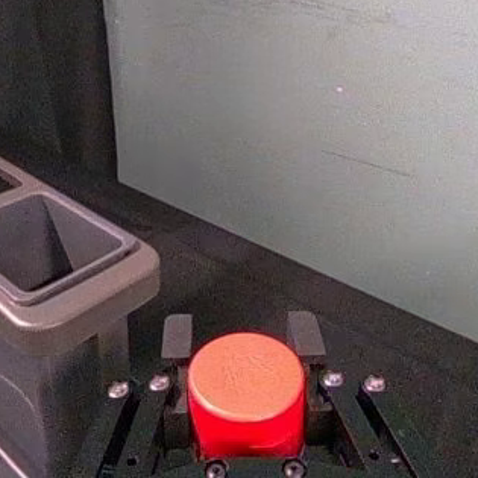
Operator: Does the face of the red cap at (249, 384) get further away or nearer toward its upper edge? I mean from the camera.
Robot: Further away.
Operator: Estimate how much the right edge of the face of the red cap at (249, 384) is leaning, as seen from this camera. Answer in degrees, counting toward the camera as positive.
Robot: 3
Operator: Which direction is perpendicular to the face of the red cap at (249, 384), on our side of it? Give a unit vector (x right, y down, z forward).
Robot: (-0.05, -0.86, -0.50)
